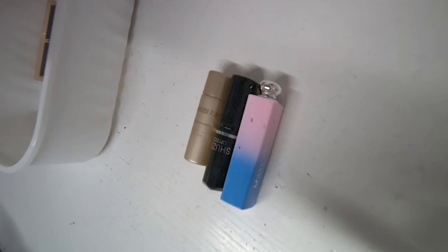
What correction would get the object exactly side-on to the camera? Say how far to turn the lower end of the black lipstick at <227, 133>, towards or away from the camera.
turn it 1° towards the camera
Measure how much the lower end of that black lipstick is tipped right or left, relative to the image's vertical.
16° left
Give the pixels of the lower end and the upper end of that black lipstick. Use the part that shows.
<211, 189> and <243, 76>
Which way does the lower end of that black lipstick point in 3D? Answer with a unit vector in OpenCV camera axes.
(-0.30, 0.95, -0.01)
